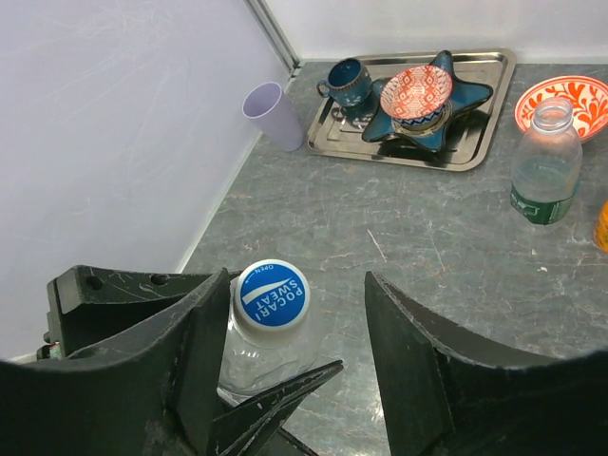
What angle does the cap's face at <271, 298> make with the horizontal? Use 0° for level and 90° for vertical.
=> 35°
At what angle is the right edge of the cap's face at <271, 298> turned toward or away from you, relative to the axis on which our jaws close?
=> 8° away from me
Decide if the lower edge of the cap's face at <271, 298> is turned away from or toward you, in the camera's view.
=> Toward me
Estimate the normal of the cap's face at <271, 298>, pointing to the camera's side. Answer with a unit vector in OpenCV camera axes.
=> (0.15, -0.37, -0.92)
